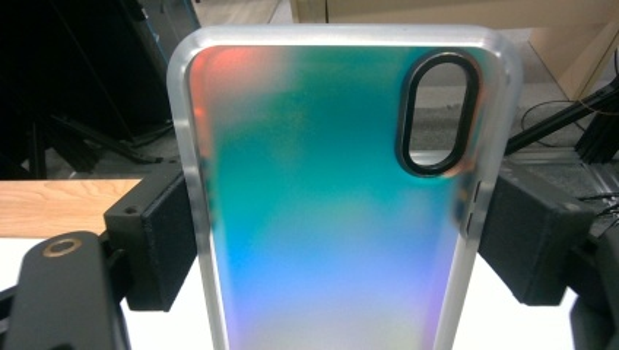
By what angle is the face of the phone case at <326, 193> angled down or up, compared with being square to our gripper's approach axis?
5° down

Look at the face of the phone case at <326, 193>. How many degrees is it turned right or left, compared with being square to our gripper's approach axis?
2° left

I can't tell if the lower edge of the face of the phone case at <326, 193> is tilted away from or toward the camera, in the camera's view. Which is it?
away from the camera

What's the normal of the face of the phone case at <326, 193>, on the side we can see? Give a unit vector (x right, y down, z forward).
x=-0.03, y=0.39, z=-0.92

